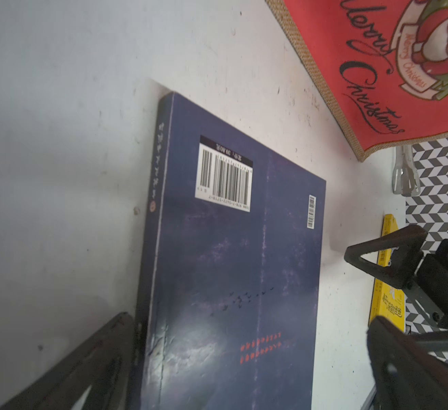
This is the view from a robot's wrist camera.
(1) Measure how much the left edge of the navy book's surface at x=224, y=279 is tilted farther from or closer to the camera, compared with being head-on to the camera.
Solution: closer by 45 degrees
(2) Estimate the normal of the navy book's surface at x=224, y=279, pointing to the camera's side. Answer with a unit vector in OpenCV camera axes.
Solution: (0.69, -0.06, -0.72)
